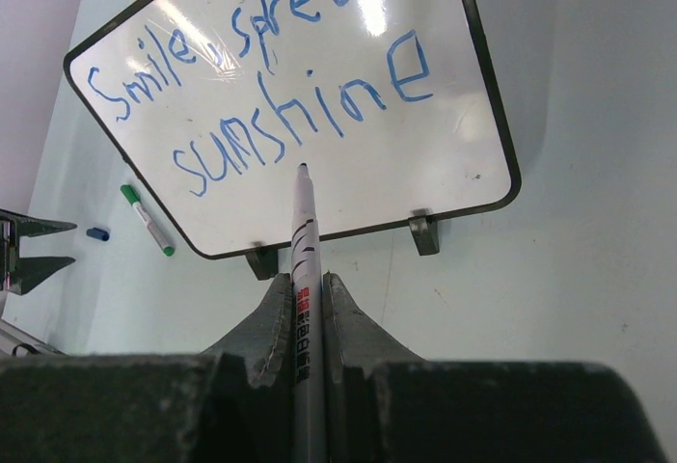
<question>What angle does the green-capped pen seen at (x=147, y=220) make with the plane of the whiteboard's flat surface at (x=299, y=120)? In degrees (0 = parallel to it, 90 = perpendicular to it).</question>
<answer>32 degrees</answer>
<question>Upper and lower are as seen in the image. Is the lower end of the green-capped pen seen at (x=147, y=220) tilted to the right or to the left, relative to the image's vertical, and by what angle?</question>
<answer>34 degrees right</answer>
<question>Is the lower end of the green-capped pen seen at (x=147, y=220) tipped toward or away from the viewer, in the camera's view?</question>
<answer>toward</answer>
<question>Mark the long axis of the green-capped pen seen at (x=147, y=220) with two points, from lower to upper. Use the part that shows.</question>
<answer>(x=171, y=255) and (x=123, y=184)</answer>
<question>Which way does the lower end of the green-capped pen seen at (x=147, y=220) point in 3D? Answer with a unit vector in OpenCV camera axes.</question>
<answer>[0.64, 0.59, -0.50]</answer>
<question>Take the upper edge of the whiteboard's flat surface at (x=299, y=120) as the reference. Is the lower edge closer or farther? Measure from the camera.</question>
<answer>farther</answer>
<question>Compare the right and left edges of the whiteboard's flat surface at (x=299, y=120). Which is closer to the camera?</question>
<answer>right</answer>
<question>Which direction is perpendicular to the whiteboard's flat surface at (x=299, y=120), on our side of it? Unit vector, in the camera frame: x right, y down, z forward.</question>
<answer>[-0.31, 0.61, -0.73]</answer>
